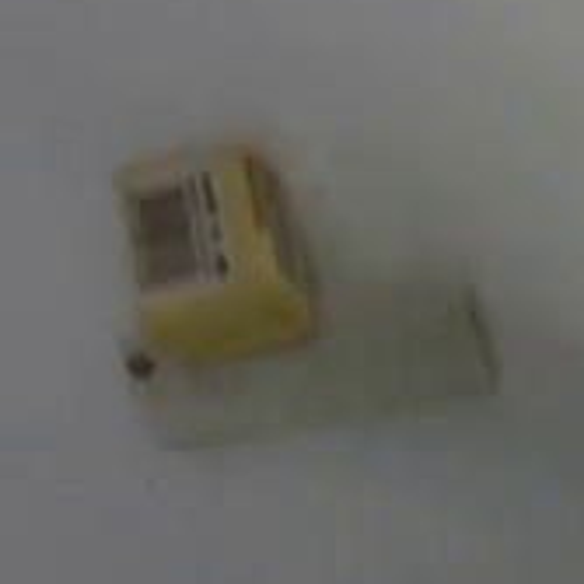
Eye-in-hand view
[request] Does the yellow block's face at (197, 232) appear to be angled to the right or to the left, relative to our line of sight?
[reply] Left
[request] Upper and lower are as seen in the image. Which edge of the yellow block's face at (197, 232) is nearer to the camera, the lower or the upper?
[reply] Lower
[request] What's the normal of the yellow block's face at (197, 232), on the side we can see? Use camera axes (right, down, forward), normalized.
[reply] (-0.40, -0.52, -0.75)
